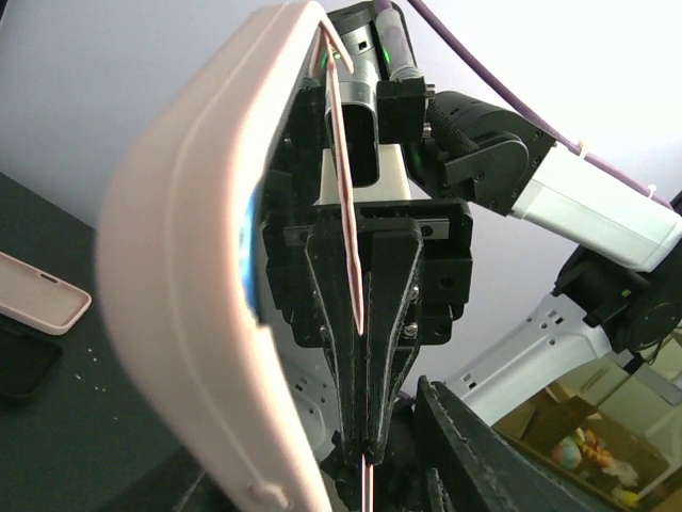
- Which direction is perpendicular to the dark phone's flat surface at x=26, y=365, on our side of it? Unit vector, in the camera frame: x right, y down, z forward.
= [0.57, -0.77, -0.28]
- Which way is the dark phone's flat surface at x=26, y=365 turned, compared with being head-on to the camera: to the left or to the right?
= to the right
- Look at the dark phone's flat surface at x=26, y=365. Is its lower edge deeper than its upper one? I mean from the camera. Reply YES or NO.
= NO
